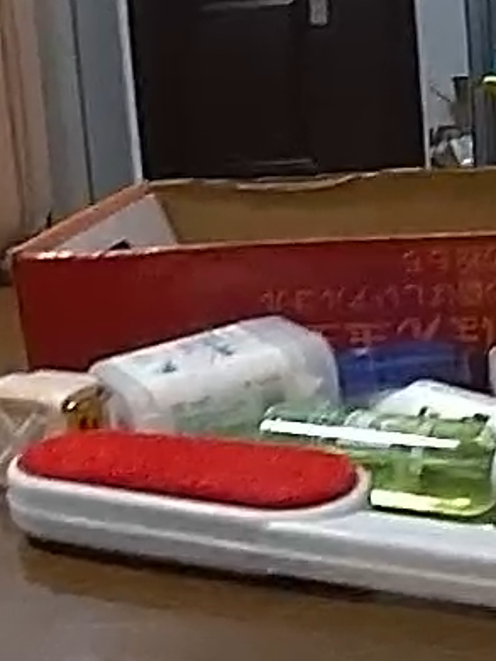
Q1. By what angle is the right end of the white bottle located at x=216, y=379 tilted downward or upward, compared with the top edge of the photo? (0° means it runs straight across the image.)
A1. Up by 13°.

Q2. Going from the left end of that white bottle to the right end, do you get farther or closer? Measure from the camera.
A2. Farther.

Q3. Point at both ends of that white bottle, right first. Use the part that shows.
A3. x=333, y=352 and x=99, y=406

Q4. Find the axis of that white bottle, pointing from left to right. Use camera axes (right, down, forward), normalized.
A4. (0.92, -0.20, 0.34)

